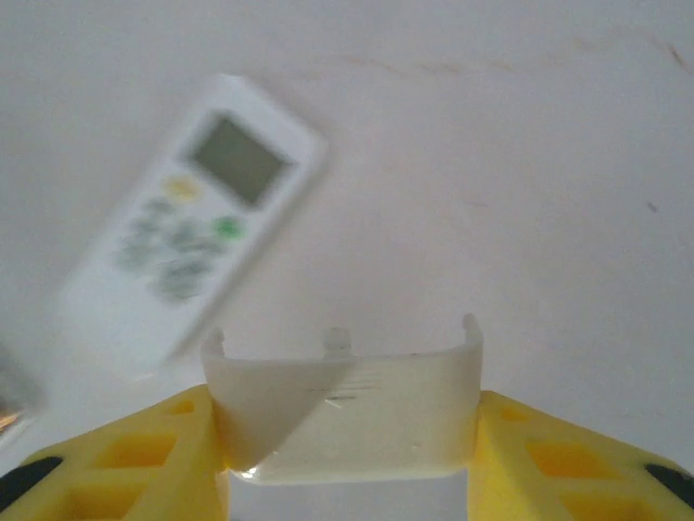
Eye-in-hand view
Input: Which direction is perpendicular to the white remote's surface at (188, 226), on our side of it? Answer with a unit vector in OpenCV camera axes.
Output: (-0.03, 0.08, -1.00)
